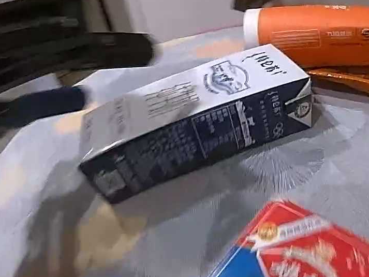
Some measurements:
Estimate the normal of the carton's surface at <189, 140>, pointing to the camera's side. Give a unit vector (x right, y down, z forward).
[0.21, 0.53, -0.82]
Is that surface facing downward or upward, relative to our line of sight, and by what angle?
33 deg down
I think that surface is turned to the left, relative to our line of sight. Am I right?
no
